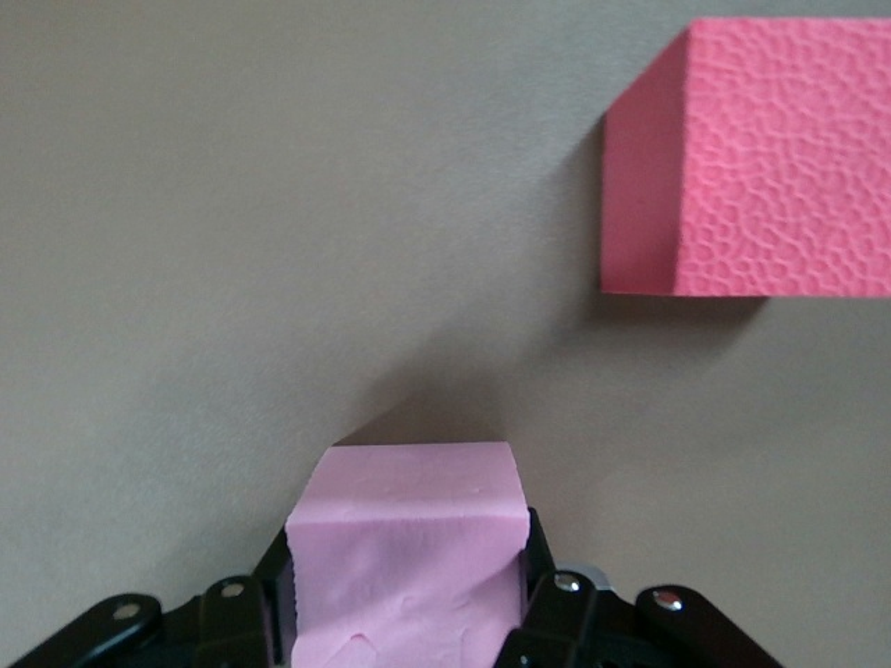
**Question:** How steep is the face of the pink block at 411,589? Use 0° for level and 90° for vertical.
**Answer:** 3°.

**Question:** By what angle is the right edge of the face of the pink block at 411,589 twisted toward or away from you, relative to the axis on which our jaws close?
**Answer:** 0°.

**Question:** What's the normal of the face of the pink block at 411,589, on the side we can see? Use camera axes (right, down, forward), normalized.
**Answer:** [0.01, 0.05, -1.00]

